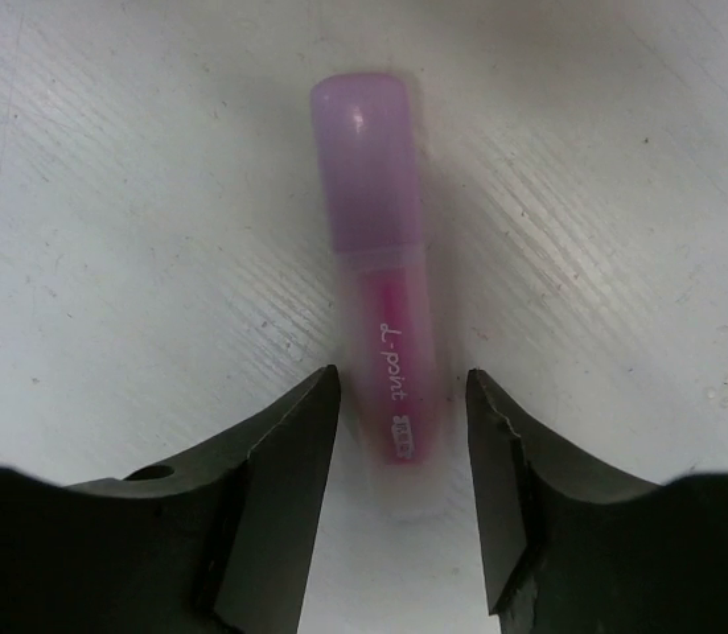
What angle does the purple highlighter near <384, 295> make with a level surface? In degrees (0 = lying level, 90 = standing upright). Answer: 6°
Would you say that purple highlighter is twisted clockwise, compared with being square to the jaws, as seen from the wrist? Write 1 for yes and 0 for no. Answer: 0
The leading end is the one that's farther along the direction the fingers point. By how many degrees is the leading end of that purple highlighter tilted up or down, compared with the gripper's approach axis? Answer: up by 58°
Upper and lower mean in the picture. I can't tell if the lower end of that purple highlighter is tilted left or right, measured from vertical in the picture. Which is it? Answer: right
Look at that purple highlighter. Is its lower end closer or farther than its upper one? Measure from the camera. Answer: farther
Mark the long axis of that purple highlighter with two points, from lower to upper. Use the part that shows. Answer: <415, 505> and <353, 74>
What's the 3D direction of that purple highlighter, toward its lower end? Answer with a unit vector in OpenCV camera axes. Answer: (0.15, 0.95, 0.29)
